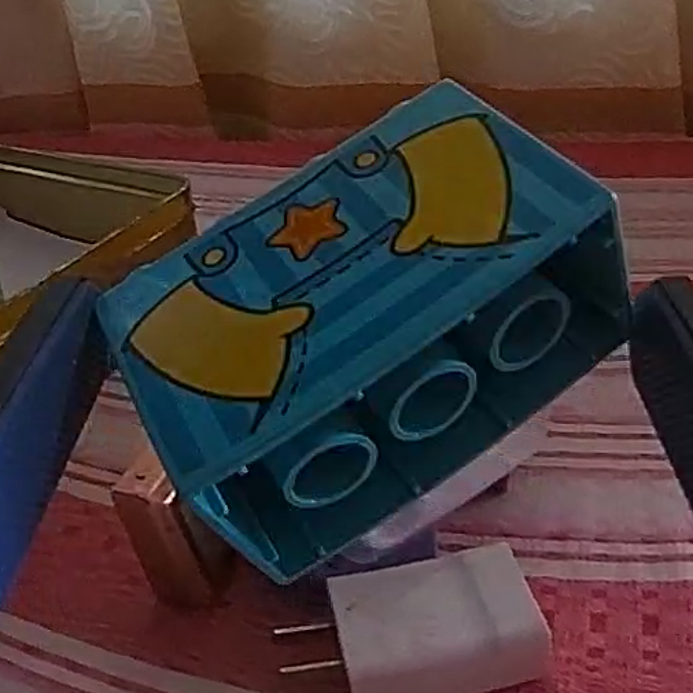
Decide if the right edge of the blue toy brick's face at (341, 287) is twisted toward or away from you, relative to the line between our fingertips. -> Toward
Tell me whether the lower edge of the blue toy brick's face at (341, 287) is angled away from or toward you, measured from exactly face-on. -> Toward
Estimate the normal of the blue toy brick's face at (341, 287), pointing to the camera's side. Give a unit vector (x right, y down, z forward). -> x=-0.29, y=-0.52, z=-0.80
